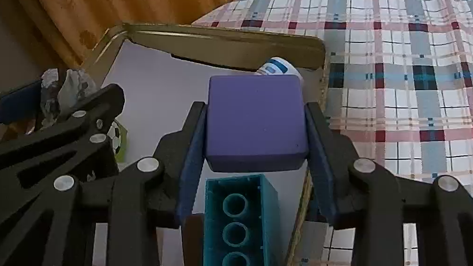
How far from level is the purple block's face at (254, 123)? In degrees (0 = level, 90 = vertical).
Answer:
12 deg.
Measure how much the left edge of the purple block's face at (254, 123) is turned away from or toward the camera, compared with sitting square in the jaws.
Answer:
0 deg.
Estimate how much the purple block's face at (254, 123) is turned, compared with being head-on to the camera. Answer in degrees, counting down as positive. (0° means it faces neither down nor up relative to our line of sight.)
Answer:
-25
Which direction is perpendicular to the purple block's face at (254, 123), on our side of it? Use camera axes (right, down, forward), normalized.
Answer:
x=-0.05, y=-0.39, z=-0.92
